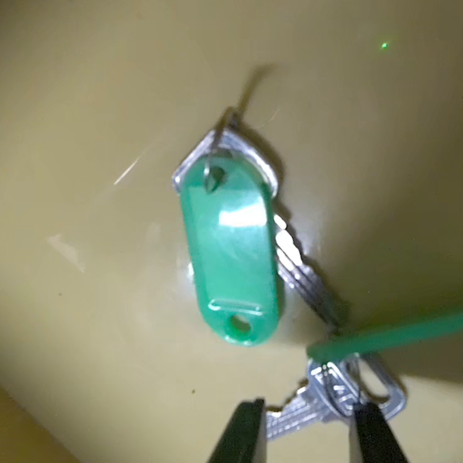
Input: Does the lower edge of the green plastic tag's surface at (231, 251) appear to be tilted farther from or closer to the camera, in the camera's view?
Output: farther
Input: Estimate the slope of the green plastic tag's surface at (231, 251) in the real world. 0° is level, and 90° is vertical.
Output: 3 degrees
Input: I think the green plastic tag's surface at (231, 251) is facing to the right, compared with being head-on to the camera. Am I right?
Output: no
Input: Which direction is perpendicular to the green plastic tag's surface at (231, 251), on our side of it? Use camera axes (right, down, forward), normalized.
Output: (-0.39, 0.43, -0.81)
